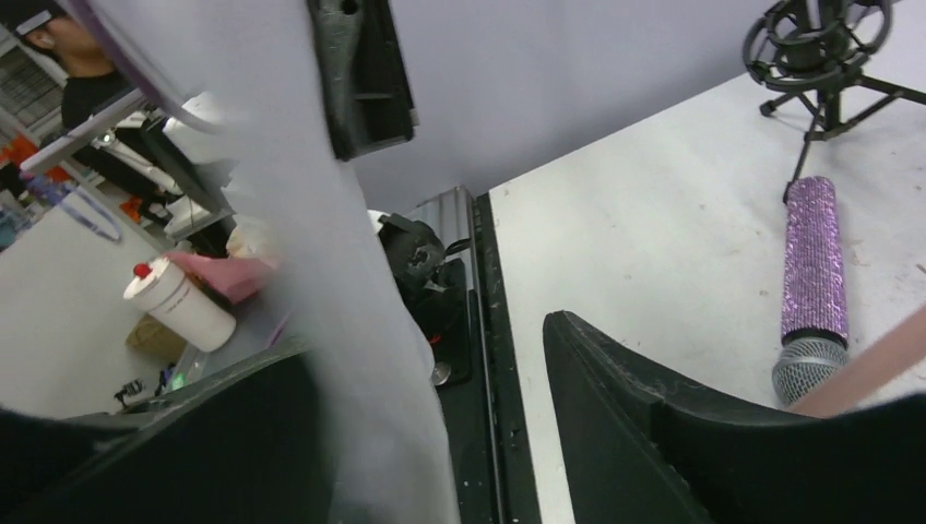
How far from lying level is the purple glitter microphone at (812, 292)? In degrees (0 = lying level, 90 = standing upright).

5°

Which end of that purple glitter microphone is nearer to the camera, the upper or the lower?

the lower end

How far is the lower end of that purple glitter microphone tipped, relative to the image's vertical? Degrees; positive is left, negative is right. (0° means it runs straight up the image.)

0

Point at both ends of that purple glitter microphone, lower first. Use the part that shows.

(813, 409) and (812, 177)

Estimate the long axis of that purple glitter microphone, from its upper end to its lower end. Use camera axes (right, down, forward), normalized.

x=-0.43, y=0.68, z=-0.59

